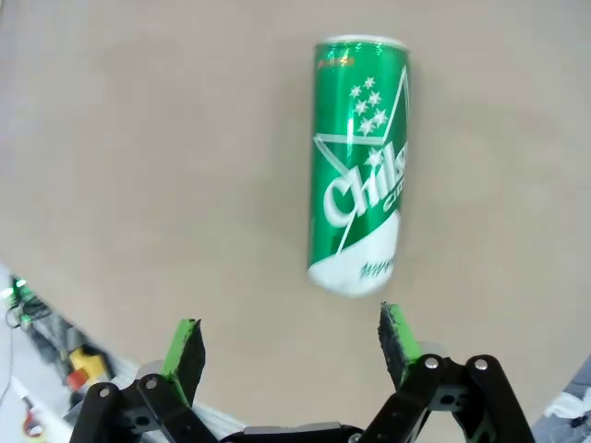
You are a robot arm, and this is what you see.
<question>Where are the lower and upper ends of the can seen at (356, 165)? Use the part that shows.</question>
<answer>(351, 296) and (354, 35)</answer>
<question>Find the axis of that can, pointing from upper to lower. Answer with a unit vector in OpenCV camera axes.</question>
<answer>x=0.03, y=0.95, z=0.32</answer>
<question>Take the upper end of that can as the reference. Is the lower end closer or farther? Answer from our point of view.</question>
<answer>Farther.</answer>
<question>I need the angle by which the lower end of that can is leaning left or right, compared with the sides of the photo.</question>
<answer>Left by 1°.</answer>
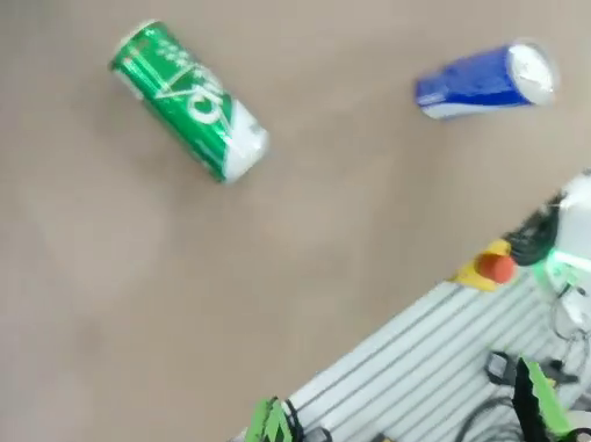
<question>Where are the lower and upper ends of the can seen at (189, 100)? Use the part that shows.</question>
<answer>(250, 168) and (129, 33)</answer>
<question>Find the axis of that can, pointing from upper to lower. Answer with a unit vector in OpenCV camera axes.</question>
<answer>x=0.66, y=0.72, z=0.22</answer>
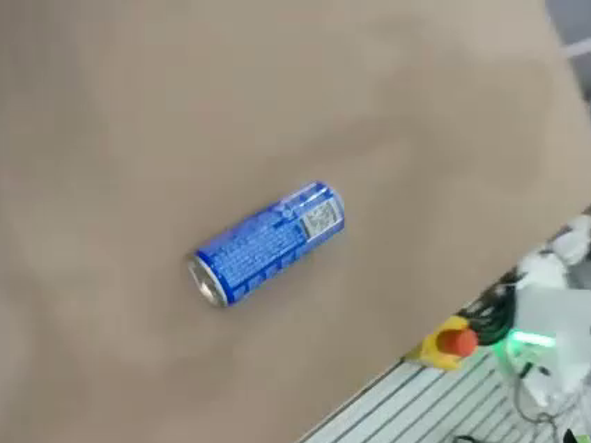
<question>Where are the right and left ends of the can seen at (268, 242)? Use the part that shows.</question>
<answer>(340, 197) and (199, 289)</answer>
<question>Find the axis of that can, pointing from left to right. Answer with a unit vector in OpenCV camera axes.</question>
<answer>x=0.76, y=-0.48, z=0.45</answer>
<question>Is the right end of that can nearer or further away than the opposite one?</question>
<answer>Further away.</answer>
